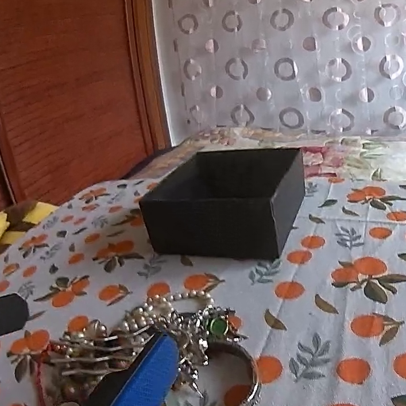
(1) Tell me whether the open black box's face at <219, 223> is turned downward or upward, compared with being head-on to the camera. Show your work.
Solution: Normal (right, down, forward): [-0.41, 0.47, -0.79]
Result: downward
